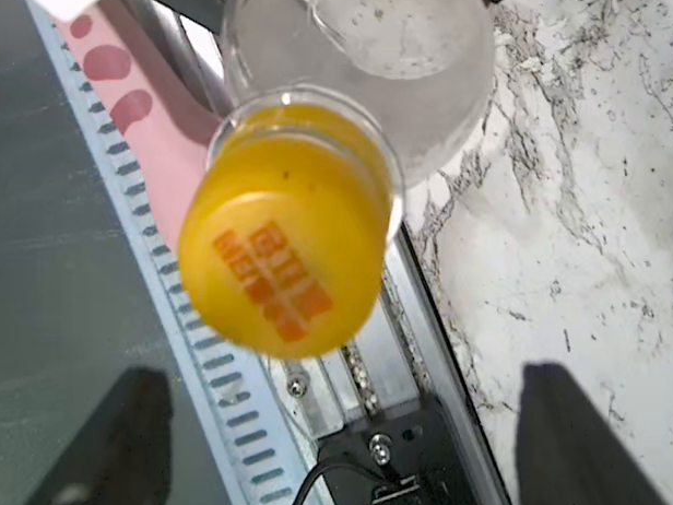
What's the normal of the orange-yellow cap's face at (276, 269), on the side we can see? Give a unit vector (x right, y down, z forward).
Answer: [-0.07, 0.59, -0.81]
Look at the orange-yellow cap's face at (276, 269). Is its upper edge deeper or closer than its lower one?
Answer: closer
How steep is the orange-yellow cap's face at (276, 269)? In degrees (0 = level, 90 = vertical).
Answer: 10 degrees
